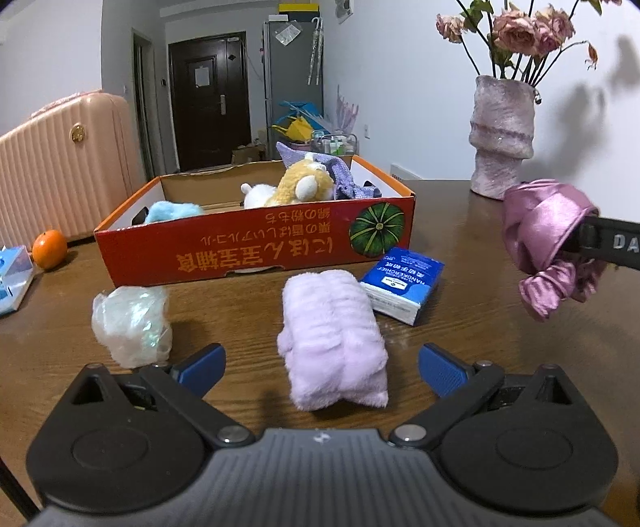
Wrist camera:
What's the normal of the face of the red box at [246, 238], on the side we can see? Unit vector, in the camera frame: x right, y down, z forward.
[0.17, 0.55, -0.82]

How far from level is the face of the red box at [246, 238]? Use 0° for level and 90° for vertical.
87 degrees

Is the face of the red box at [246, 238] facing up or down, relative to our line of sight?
down

